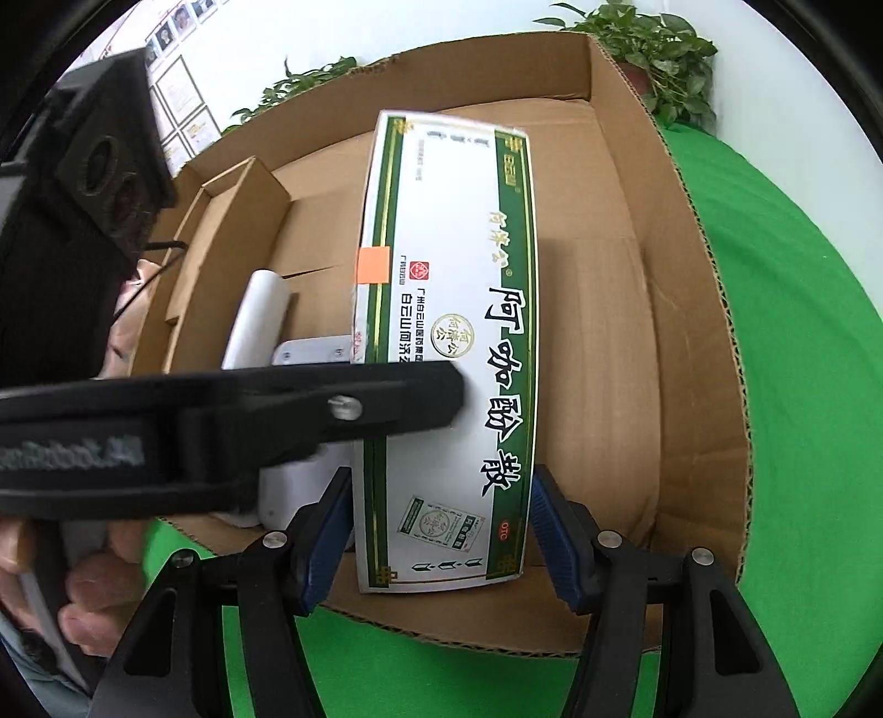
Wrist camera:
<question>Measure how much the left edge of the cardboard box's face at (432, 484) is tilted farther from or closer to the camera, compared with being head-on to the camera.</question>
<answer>11° closer.</answer>
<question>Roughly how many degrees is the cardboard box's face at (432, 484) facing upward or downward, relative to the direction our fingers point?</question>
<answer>14° up.</answer>
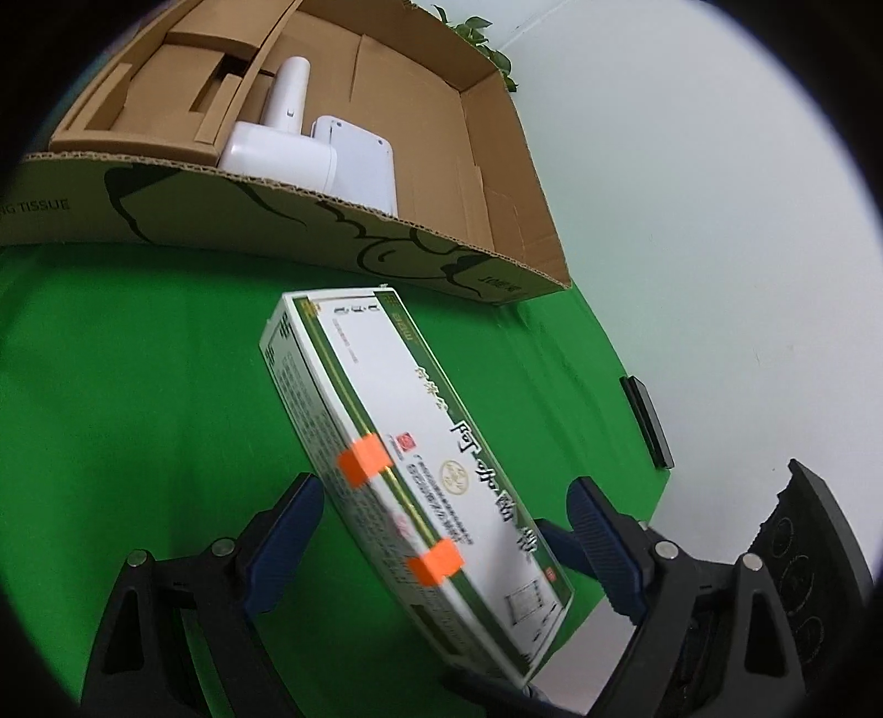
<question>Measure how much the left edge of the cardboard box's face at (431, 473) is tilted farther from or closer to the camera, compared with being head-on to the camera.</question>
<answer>36° closer.</answer>
